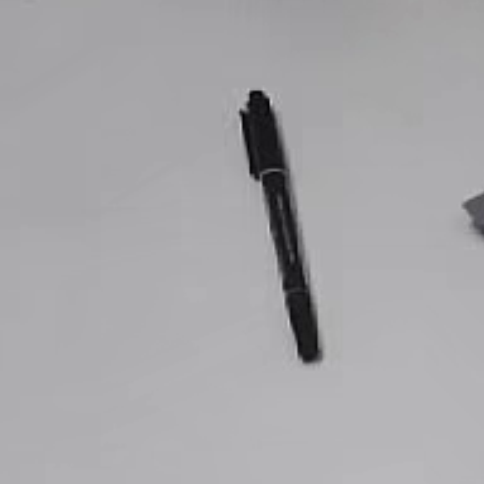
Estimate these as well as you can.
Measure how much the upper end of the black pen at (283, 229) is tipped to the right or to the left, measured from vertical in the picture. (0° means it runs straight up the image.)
13° left.

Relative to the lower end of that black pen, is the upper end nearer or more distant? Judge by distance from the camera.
More distant.

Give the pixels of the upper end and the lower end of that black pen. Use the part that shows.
(252, 92) and (313, 361)

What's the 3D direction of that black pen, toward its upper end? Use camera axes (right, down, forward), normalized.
[-0.12, -0.70, 0.71]

